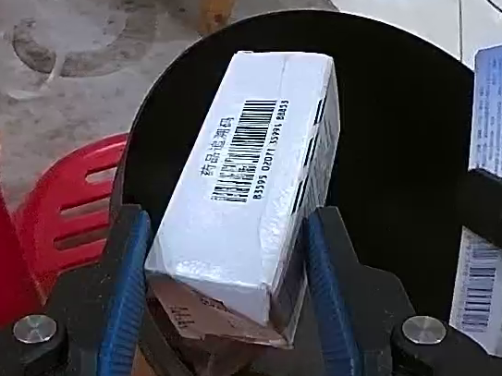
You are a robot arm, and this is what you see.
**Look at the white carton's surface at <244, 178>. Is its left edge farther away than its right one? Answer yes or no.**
Yes

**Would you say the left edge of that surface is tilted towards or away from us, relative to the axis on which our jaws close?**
Away from us

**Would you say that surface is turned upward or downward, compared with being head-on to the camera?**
Upward

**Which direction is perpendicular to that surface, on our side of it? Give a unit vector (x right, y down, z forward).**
(-0.14, -0.62, -0.77)

